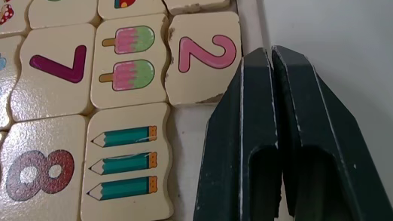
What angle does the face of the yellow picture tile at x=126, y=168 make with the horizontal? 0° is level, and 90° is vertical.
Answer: 2 deg
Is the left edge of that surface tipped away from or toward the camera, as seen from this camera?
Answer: Away
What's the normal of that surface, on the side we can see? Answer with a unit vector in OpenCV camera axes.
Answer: [-0.16, -0.17, -0.97]
